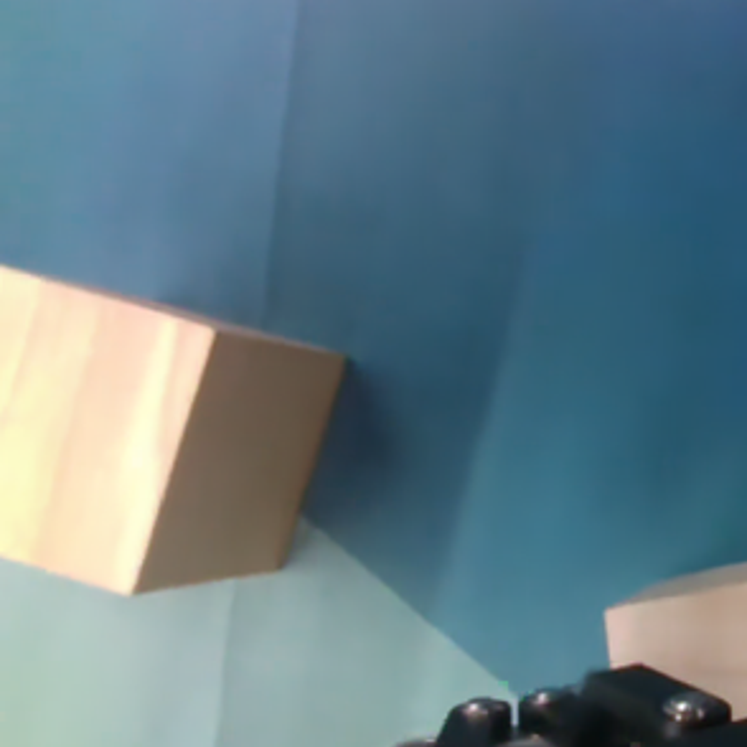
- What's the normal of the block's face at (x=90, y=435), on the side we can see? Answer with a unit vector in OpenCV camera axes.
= (-0.41, -0.09, -0.91)
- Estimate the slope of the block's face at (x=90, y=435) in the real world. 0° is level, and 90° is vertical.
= 1 degree
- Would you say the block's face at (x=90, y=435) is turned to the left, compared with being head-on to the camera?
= yep
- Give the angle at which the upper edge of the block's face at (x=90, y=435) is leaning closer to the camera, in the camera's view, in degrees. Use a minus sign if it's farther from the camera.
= -3
